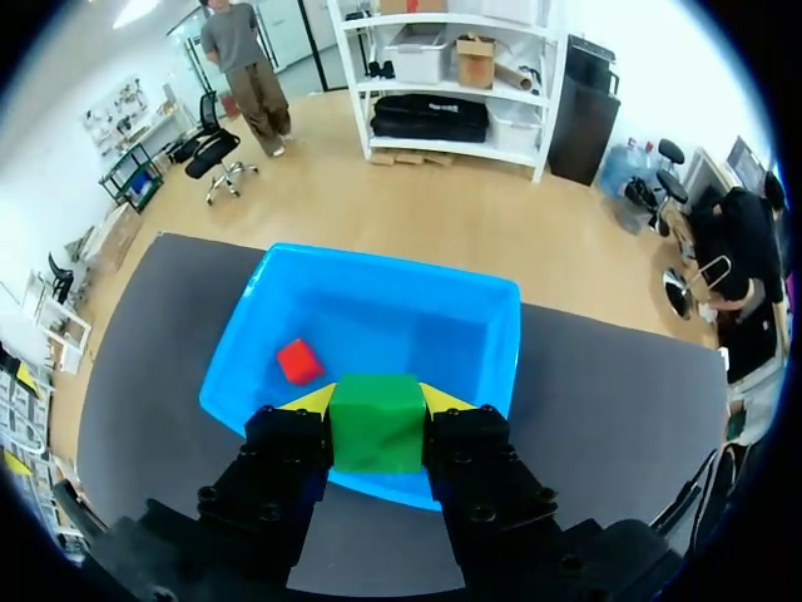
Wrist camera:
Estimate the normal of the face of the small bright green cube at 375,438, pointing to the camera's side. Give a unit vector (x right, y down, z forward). [0.07, 0.01, -1.00]
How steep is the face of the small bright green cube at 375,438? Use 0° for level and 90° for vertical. 28°
